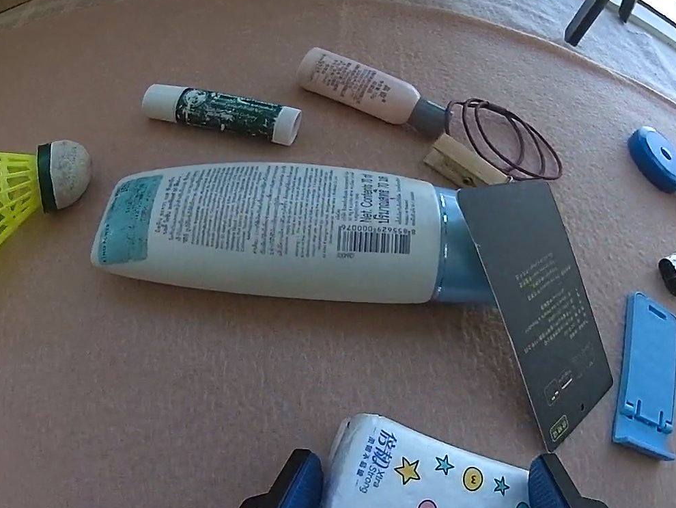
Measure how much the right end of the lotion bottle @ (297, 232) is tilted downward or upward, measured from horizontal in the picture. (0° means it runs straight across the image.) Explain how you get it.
Ends: right (502, 260); left (93, 221)
Result: down by 5°
